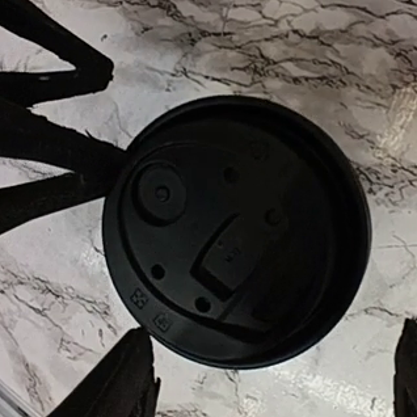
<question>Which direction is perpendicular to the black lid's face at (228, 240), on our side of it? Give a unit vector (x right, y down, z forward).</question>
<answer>x=-0.29, y=0.08, z=-0.95</answer>
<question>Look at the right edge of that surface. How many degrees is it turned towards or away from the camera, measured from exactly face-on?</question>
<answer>15 deg towards.</answer>
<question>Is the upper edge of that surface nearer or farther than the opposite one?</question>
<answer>Nearer.</answer>
